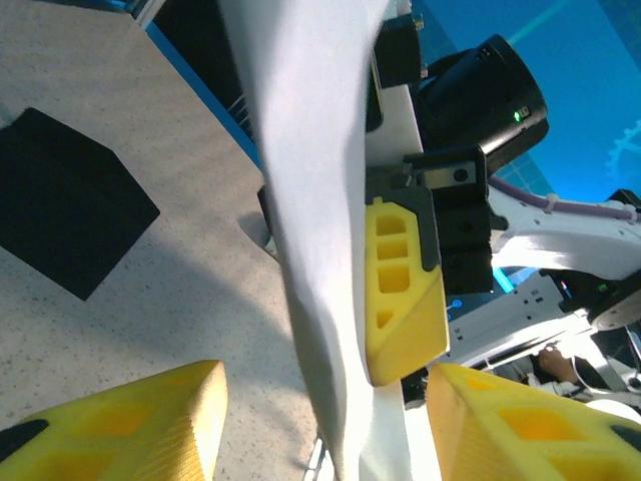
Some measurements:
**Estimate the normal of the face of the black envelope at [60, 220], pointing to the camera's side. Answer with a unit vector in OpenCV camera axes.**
x=0.73, y=-0.51, z=-0.46

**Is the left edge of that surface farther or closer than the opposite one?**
Closer

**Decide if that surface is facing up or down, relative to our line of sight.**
Up

